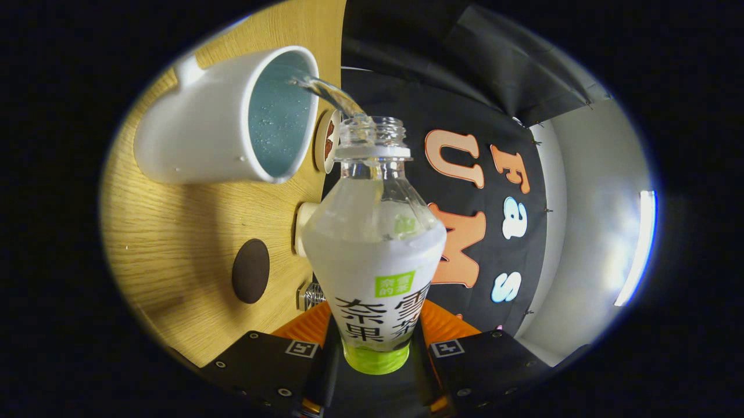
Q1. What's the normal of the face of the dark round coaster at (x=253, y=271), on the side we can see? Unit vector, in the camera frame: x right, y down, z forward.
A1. (1.00, 0.09, 0.00)

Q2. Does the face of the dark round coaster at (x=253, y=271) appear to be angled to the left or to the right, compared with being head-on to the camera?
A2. right

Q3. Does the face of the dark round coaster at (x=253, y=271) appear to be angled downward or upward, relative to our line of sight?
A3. down

